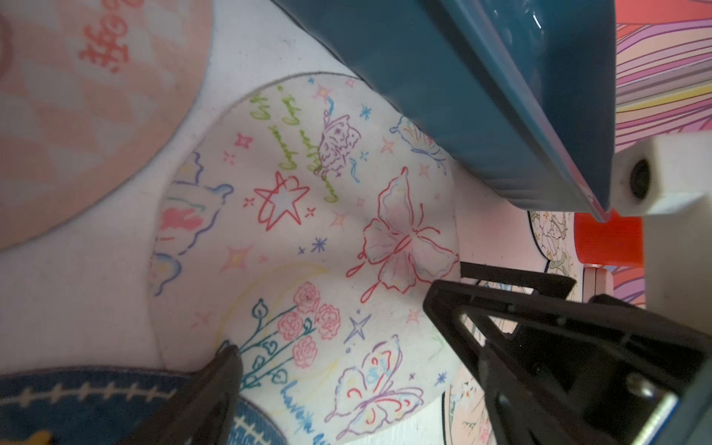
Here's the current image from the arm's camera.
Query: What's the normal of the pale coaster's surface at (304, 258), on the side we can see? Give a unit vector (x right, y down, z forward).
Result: [0.61, -0.01, -0.80]
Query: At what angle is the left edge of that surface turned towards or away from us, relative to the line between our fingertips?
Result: Towards by 38°.
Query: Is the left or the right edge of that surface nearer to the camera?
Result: Left.
